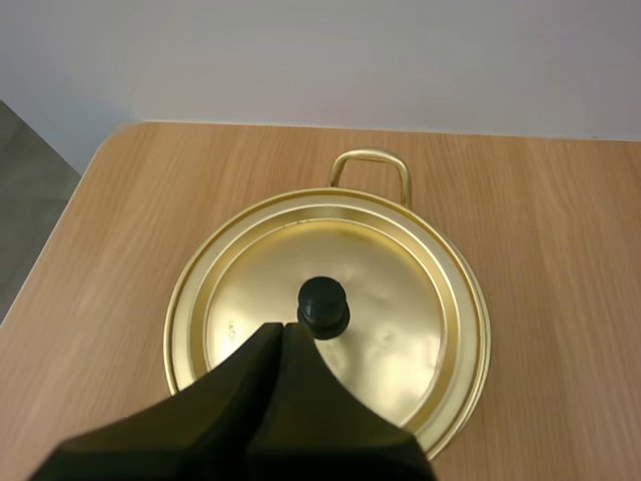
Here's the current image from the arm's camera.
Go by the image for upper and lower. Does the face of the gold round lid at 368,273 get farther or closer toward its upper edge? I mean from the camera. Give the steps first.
Normal (right, down, forward): [-0.03, -0.50, -0.86]
Result: farther
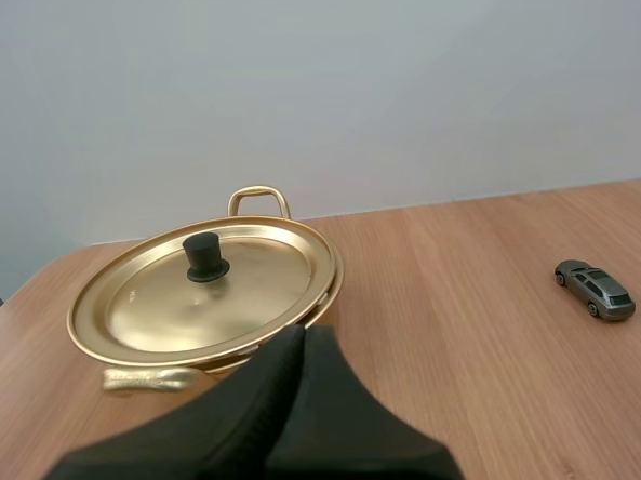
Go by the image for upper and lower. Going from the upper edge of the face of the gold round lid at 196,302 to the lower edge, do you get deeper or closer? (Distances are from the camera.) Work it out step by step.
Normal (right, down, forward): [-0.13, -0.86, -0.50]
Result: closer
